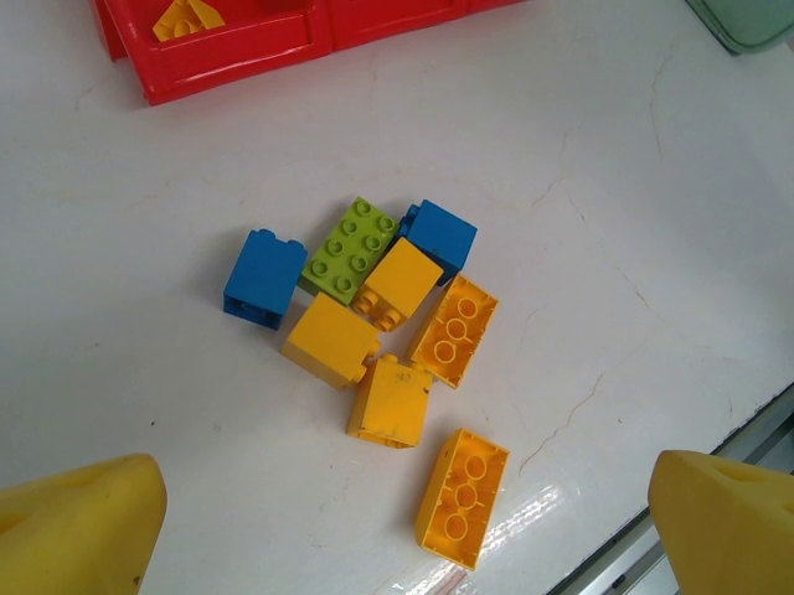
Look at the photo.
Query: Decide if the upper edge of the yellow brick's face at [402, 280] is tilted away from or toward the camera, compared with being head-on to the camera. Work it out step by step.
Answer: Normal (right, down, forward): (0.32, -0.31, -0.89)
Result: away from the camera
